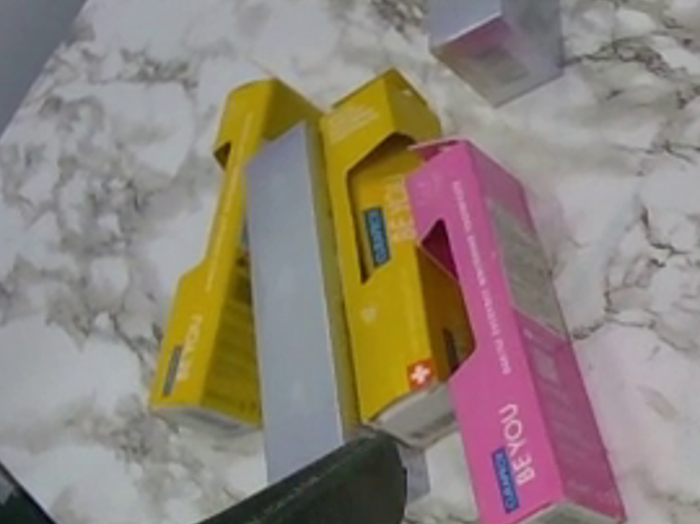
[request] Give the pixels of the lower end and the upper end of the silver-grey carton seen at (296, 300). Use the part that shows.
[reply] (315, 476) and (278, 120)
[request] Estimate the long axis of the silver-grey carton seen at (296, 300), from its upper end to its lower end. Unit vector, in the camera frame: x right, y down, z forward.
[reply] (0.10, 0.78, -0.62)
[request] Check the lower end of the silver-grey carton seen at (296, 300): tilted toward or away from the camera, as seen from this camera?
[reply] Toward the camera.
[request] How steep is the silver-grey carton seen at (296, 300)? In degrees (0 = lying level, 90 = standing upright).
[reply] 0 degrees.
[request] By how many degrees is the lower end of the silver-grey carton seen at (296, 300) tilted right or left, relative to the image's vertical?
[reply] 6 degrees right.
